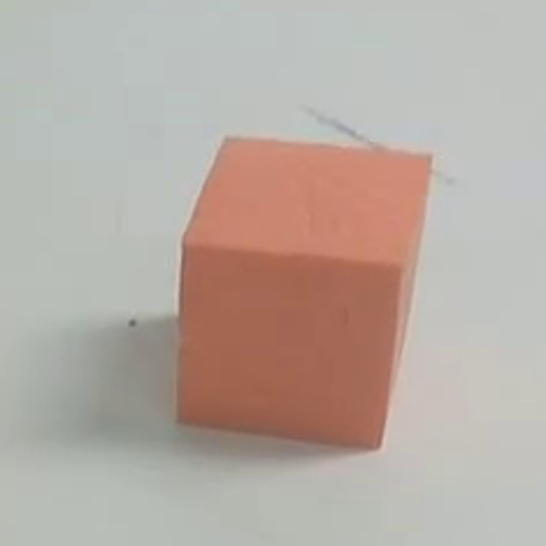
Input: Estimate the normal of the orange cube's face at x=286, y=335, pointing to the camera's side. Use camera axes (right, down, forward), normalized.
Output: [-0.08, 0.55, -0.83]
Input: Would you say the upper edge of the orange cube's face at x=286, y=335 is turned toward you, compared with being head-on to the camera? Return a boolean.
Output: true
